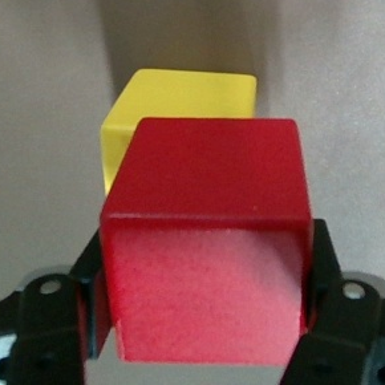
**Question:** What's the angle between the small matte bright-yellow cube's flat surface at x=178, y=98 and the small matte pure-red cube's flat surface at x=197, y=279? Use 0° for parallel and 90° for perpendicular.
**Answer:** 87 degrees.

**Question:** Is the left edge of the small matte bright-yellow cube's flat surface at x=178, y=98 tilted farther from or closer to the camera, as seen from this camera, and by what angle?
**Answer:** Closer by 3 degrees.

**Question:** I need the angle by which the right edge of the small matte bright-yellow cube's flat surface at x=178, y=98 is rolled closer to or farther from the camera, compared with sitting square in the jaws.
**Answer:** Farther by 6 degrees.

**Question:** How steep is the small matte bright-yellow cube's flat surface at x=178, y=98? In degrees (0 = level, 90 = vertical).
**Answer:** 89 degrees.

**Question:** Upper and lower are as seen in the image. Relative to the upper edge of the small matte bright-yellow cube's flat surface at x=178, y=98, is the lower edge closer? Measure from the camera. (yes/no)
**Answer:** Yes.

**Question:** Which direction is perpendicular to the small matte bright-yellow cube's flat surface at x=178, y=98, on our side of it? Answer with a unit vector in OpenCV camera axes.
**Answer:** (0.03, -0.80, -0.59)

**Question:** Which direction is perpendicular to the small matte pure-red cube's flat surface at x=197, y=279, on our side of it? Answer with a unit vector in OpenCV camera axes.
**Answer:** (-0.10, 0.54, -0.83)

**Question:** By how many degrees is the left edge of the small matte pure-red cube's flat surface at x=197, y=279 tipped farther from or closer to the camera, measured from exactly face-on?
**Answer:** Farther by 7 degrees.

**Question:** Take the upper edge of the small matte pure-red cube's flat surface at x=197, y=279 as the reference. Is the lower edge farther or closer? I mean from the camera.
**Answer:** Farther.

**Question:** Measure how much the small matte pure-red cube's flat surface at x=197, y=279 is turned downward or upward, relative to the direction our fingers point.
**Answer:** Down by 15 degrees.

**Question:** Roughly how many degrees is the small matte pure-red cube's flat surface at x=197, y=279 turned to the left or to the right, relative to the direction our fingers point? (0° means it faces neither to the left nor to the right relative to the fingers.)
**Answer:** Left by 1 degree.

